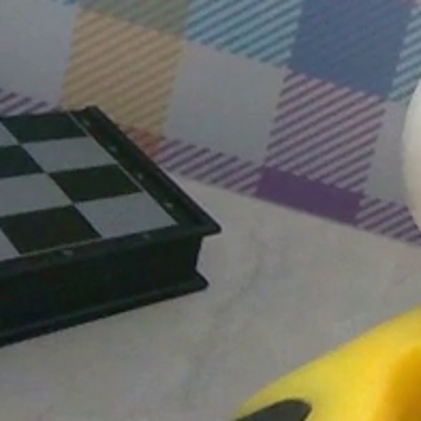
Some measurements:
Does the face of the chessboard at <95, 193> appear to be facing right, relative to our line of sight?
yep
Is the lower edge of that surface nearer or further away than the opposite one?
nearer
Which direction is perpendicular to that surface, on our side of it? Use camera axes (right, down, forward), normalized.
(0.14, -0.86, -0.50)
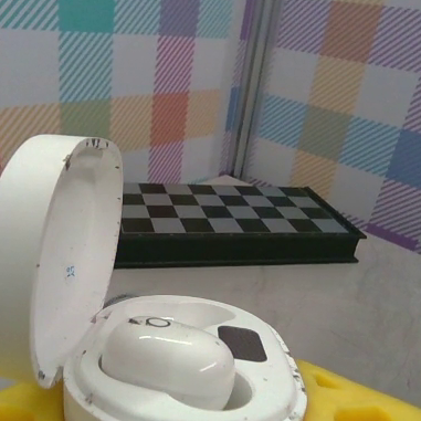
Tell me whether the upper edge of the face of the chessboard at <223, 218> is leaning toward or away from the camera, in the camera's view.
away
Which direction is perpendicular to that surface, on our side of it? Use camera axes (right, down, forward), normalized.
(0.15, -0.90, -0.41)
